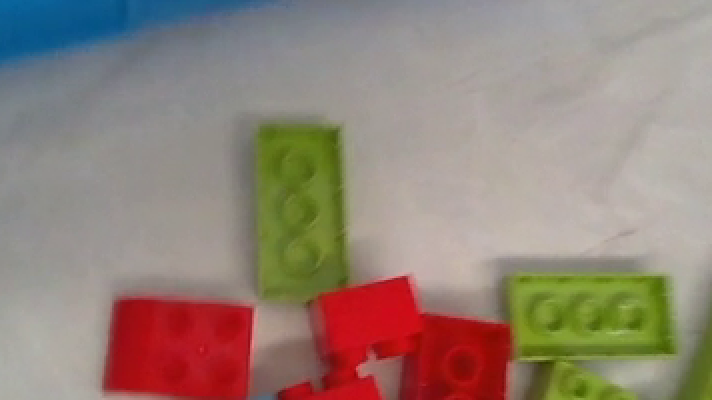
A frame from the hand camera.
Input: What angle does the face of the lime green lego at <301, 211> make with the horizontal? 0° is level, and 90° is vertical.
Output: 3°
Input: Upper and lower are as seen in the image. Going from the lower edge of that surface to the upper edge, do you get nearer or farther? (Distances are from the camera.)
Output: Farther
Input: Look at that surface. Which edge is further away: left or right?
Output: Right
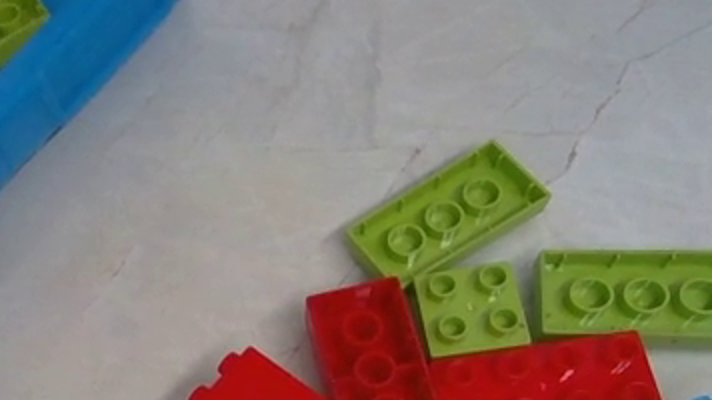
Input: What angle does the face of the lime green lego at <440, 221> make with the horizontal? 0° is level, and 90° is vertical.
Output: 1°
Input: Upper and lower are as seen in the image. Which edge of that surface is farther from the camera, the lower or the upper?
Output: Upper
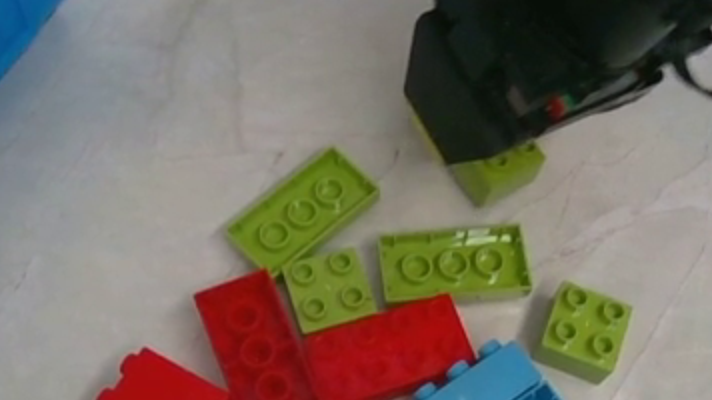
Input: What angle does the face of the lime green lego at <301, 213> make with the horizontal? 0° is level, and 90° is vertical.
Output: 1°
